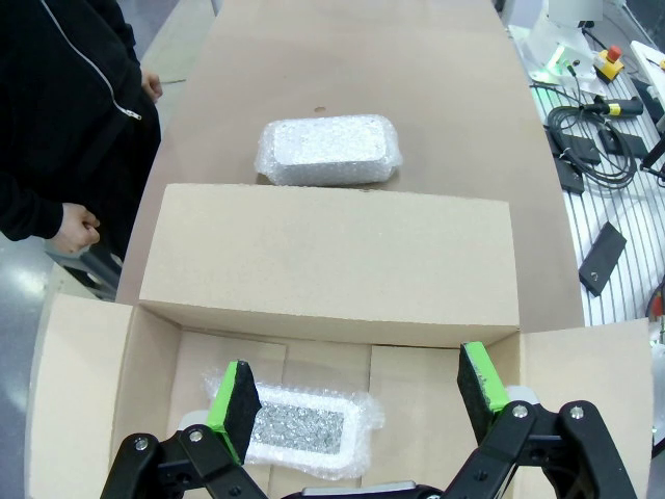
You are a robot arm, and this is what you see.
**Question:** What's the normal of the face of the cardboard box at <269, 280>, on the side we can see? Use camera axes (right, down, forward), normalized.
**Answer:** x=-0.03, y=-0.37, z=-0.93

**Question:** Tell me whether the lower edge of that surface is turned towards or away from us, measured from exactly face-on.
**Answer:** towards us

